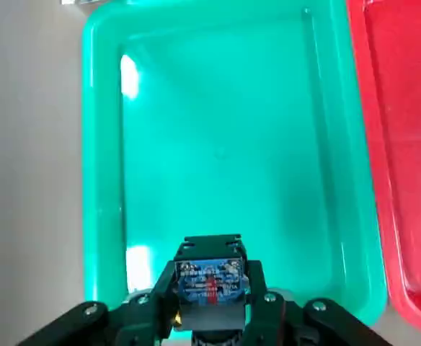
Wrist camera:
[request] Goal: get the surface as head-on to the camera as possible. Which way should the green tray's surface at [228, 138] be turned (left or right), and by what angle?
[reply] turn it 9° right
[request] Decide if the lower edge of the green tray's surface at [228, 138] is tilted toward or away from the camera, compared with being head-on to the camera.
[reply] toward
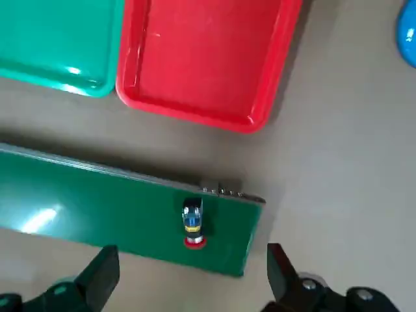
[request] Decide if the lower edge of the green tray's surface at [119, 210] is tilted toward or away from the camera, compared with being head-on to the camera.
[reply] away
